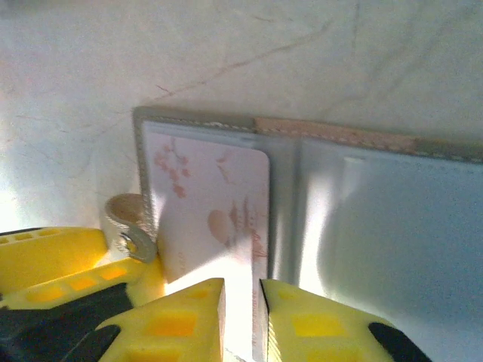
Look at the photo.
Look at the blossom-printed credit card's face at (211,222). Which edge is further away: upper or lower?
the lower edge
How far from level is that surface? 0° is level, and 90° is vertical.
3°
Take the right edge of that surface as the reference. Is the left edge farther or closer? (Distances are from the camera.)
farther
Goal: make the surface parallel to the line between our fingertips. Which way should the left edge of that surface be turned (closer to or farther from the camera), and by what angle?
turn it closer to the camera by 35°
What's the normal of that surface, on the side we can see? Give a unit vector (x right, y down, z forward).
[-0.57, 0.23, -0.79]
